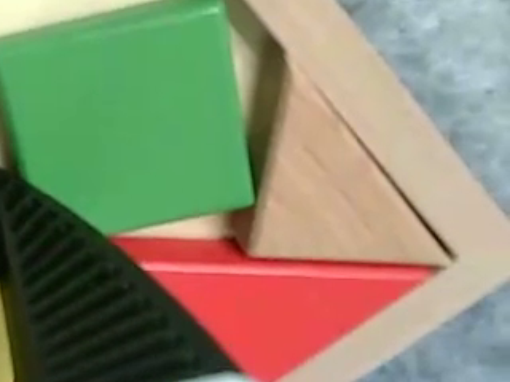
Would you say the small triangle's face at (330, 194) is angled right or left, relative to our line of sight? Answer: Right.
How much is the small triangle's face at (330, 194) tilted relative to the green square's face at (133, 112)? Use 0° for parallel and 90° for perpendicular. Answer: 1 deg.
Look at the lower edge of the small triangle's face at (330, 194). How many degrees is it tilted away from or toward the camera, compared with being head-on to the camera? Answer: 31 deg away from the camera.
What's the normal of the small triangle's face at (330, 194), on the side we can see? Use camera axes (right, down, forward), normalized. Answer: (0.29, 0.48, -0.83)
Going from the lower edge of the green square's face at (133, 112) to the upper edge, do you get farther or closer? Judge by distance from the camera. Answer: Closer.
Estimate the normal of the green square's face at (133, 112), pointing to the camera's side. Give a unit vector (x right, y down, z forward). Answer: (0.28, 0.50, -0.82)
